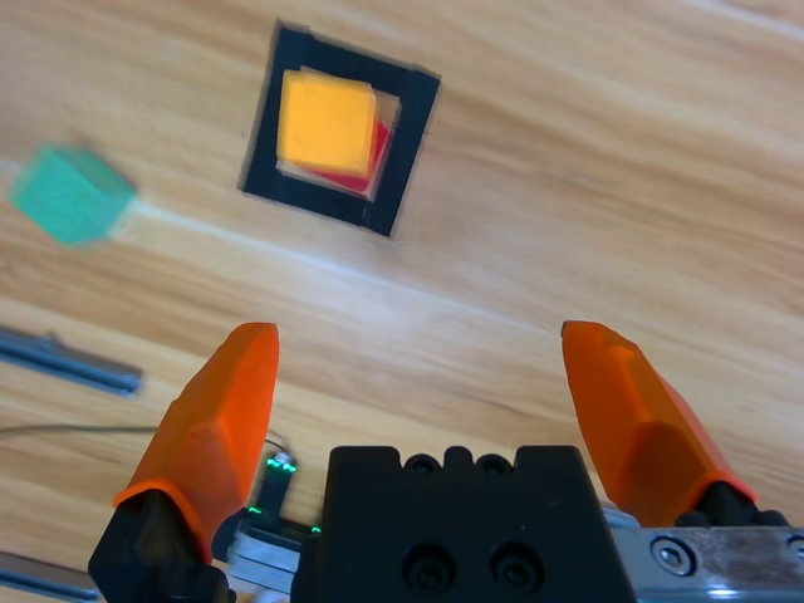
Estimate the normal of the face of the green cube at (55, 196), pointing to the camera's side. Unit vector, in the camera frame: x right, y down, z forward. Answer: [0.01, 0.23, -0.97]
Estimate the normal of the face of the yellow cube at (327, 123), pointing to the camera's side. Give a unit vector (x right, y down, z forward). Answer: [-0.02, 0.21, -0.98]
